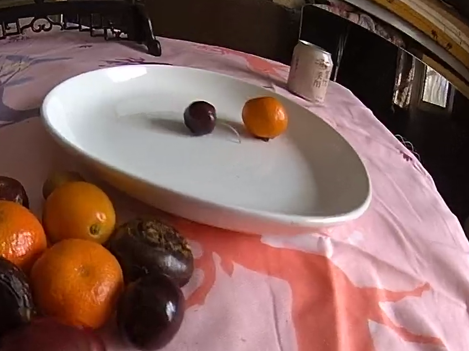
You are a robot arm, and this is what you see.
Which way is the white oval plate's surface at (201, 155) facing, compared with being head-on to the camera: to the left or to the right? right
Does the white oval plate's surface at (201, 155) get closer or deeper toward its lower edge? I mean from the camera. closer
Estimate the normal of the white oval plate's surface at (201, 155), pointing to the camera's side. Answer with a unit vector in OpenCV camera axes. x=0.27, y=-0.82, z=-0.51
